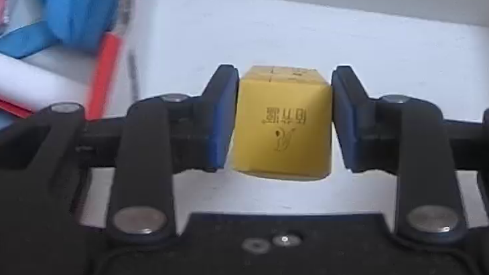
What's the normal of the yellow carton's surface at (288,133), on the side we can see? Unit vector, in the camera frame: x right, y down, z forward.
[-0.10, 0.15, -0.98]
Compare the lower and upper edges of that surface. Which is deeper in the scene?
the lower edge
